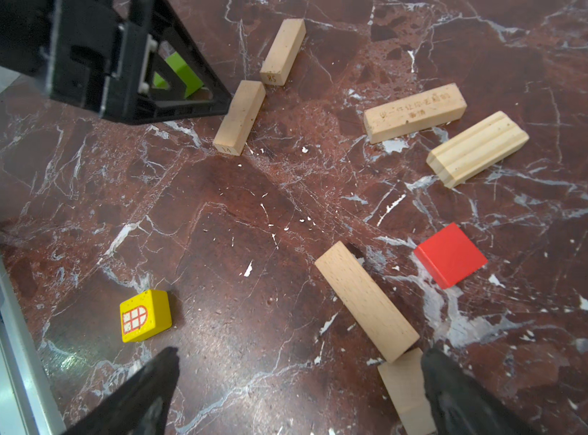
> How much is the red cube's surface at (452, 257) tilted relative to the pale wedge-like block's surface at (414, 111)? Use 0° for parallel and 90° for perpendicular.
2 degrees
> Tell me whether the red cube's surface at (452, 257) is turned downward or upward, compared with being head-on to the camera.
up
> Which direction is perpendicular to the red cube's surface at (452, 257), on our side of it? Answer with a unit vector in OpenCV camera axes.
[-0.24, -0.37, -0.90]
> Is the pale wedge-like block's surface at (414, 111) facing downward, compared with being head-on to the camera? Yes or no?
no
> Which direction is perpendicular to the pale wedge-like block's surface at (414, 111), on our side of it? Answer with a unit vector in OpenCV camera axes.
[-0.22, -0.34, -0.91]
